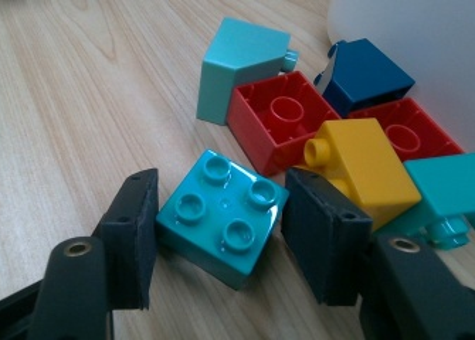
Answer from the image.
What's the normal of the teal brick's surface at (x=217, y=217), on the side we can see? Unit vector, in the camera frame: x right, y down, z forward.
[0.12, -0.53, -0.84]
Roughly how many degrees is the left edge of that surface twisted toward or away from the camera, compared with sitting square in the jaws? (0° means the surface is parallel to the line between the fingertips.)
0°
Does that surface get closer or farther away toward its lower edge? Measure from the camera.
closer
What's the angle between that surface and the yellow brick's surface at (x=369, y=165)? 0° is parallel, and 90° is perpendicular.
2°
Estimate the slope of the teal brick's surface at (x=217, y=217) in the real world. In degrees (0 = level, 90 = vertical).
4°
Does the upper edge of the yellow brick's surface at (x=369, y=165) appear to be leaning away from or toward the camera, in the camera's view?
away
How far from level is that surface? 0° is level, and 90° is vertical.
3°
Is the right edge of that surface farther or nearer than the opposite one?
farther
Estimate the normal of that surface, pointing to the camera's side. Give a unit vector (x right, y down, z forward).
[0.15, -0.52, -0.84]
